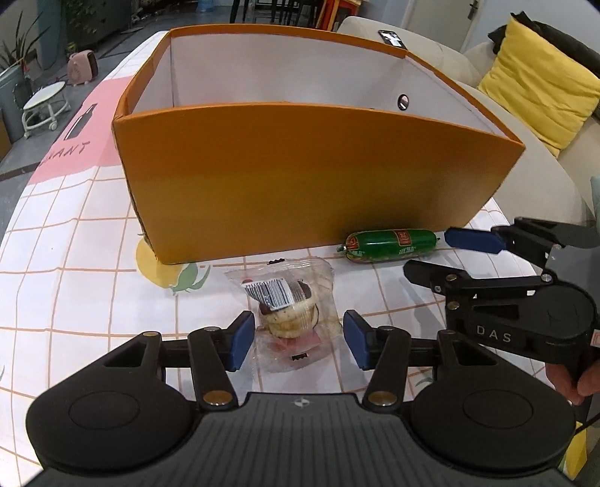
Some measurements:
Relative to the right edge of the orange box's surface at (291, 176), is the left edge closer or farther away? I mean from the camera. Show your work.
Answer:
Normal (right, down, forward): (0.25, 0.80, -0.54)
Result: Closer.
